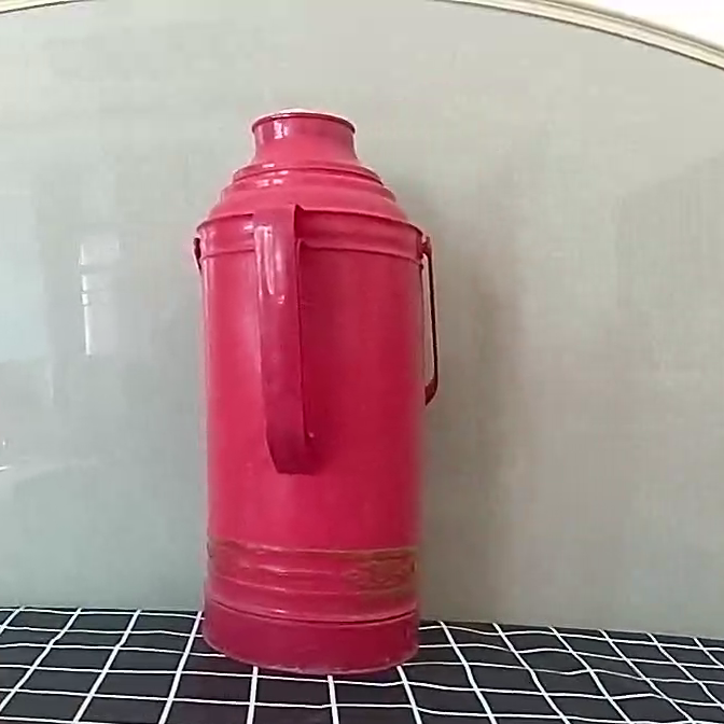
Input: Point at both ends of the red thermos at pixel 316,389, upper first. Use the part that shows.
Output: 317,110 and 295,673
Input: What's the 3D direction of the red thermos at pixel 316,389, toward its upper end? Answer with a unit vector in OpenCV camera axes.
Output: x=0.07, y=-1.00, z=0.02
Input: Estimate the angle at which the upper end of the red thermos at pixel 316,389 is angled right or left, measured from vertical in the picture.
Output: 2° right
